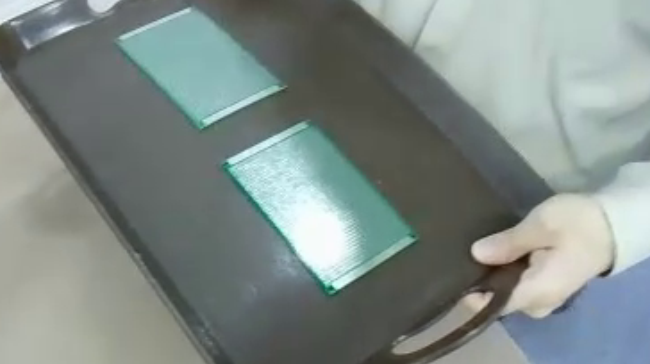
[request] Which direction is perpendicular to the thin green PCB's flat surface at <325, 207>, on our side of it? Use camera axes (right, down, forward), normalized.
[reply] x=0.18, y=-0.57, z=-0.80
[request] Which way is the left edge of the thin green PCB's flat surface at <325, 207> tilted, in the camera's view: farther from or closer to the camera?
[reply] closer to the camera
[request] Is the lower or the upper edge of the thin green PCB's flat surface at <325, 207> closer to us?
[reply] the lower edge
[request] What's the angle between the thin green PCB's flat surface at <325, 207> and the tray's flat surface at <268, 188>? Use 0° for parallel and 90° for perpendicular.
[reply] 1 degree
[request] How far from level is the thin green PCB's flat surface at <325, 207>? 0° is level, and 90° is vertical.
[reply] 3 degrees
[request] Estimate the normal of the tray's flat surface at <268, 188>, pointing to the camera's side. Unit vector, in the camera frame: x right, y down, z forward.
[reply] x=0.18, y=-0.56, z=-0.81
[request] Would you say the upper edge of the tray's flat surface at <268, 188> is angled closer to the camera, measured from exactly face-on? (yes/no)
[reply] no
